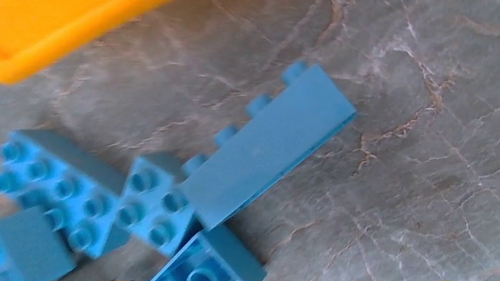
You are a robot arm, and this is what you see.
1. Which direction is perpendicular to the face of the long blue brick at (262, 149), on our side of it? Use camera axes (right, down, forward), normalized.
[-0.37, 0.03, -0.93]
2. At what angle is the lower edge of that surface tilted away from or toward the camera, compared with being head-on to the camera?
Away from the camera by 3 degrees.
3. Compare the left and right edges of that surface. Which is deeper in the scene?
The left edge.
